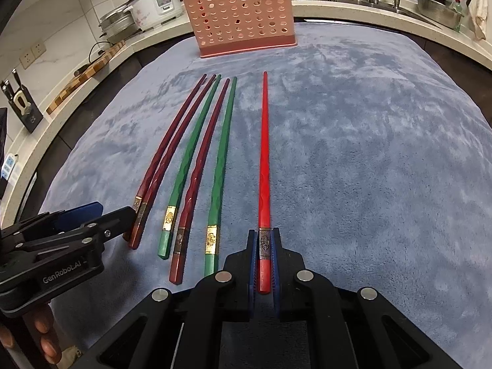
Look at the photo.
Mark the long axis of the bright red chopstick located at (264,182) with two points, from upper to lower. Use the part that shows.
(265,71) and (263,293)
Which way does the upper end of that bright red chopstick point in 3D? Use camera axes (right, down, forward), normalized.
x=0.06, y=-0.82, z=0.57
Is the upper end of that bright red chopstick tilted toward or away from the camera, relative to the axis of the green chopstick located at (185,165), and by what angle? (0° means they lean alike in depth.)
Away by 1 degree.
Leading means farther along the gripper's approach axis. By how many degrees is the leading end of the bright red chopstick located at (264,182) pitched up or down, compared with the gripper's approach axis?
Up by 41 degrees.
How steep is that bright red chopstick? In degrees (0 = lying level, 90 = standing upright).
2 degrees.
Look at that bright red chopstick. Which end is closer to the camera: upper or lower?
Lower.
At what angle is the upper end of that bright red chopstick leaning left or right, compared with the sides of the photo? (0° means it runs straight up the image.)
0 degrees.
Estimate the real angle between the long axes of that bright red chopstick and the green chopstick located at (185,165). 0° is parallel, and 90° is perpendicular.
2 degrees.
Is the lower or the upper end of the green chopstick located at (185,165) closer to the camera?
Lower.
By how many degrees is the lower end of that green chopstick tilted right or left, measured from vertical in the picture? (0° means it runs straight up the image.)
Left by 17 degrees.
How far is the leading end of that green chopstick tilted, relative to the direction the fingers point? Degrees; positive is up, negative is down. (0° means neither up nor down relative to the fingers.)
42
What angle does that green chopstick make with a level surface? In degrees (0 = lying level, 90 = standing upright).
1 degree.
